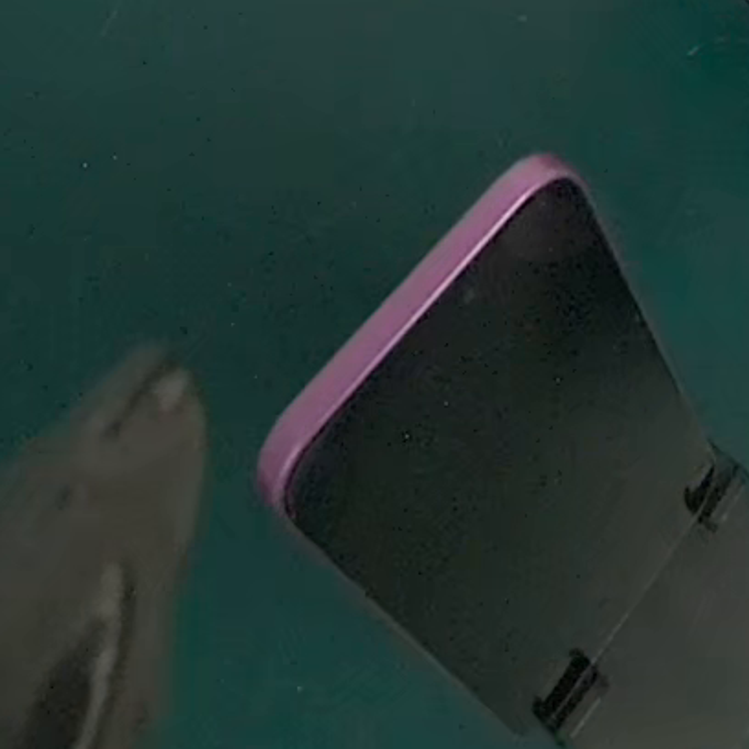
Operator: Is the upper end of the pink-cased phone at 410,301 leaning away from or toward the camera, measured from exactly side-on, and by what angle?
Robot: 5 degrees away from the camera
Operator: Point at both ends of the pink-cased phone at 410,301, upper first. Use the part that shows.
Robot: 551,146 and 248,479
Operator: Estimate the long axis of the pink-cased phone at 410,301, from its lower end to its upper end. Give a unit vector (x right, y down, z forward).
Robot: (0.72, -0.70, 0.04)
